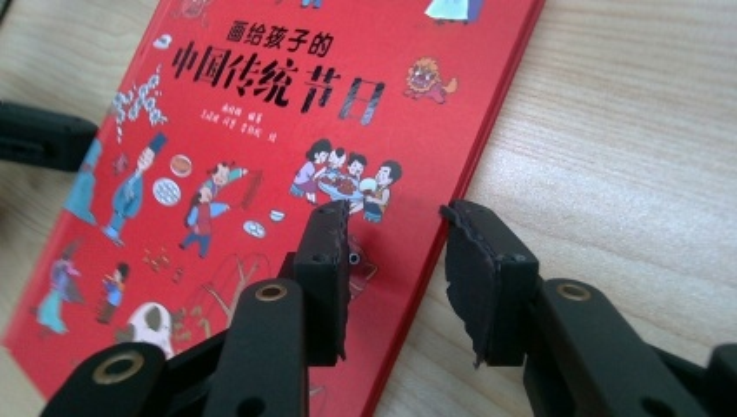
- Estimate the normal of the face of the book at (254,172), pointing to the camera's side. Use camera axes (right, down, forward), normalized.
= (-0.39, -0.19, -0.90)
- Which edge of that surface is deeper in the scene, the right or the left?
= the left edge
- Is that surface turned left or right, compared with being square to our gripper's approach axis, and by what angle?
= left by 27 degrees
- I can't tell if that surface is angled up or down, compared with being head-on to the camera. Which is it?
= up
